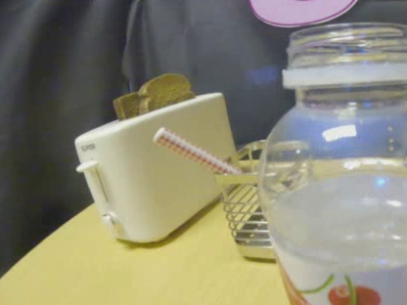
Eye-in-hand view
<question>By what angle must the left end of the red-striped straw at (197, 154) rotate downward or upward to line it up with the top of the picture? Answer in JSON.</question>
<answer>{"turn": "down", "degrees": 27}</answer>
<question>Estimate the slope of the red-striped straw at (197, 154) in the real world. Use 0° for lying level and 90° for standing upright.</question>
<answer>47 degrees</answer>
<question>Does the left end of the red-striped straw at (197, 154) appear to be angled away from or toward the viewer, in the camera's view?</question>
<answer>toward</answer>
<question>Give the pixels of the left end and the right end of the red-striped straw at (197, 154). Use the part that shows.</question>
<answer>(156, 133) and (238, 175)</answer>
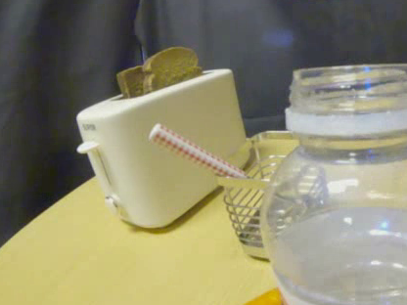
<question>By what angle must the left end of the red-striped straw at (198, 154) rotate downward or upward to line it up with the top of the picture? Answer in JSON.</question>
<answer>{"turn": "down", "degrees": 28}</answer>
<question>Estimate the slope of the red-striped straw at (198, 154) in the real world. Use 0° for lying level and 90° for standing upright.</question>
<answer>47 degrees</answer>
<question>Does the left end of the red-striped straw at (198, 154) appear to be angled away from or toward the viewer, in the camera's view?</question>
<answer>toward</answer>
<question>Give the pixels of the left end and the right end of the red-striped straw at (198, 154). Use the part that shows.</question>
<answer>(152, 129) and (245, 178)</answer>
